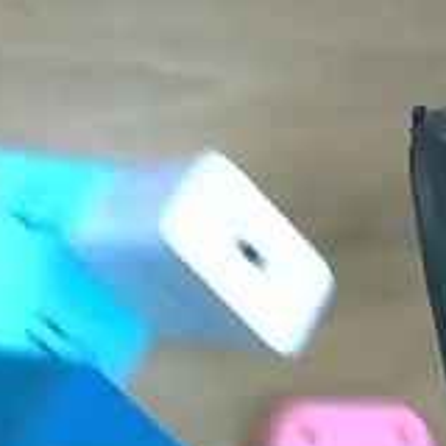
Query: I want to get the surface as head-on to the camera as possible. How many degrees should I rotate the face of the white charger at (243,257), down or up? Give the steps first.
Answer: Normal (right, down, forward): (0.58, -0.05, -0.81)
Result: Turn it down by 2°
